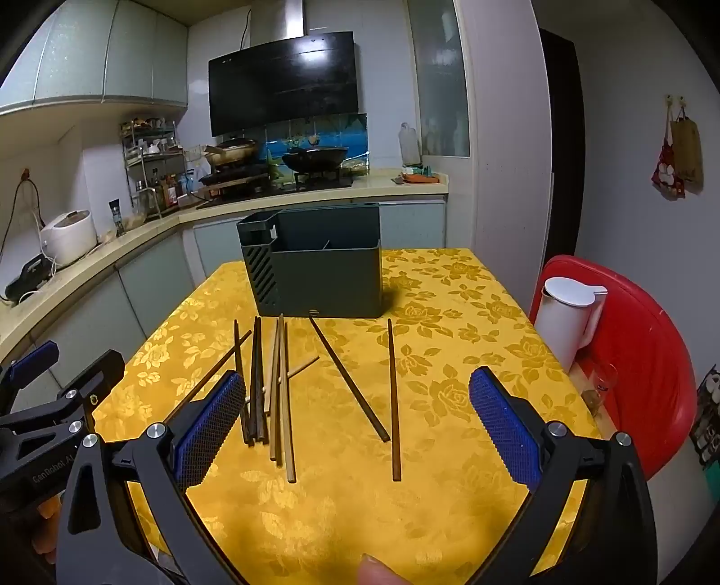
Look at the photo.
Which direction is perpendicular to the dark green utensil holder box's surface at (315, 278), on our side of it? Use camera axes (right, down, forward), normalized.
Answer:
(-0.13, 0.50, -0.86)
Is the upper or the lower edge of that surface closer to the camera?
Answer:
The upper edge.
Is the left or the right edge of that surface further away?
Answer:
The left edge.
